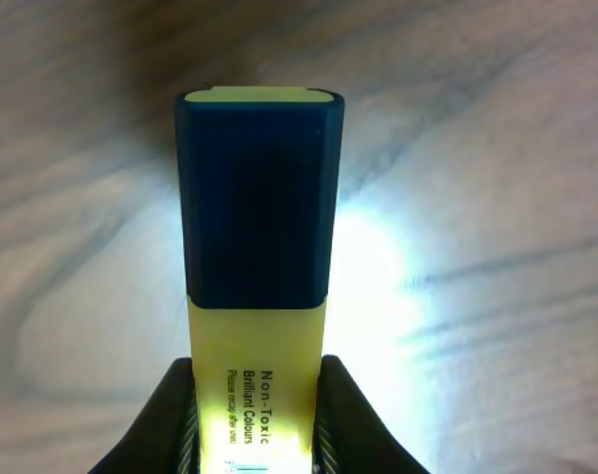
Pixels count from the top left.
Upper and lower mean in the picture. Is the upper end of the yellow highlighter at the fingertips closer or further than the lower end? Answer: closer
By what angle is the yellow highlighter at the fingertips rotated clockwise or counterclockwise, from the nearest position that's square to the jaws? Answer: CCW by 1 deg
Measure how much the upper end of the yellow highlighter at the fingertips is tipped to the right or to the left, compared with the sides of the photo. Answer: left by 1 deg
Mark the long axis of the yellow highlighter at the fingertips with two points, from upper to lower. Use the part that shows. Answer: (253, 87) and (258, 473)
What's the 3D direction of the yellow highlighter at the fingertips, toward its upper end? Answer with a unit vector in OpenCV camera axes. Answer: [0.03, -0.92, -0.39]
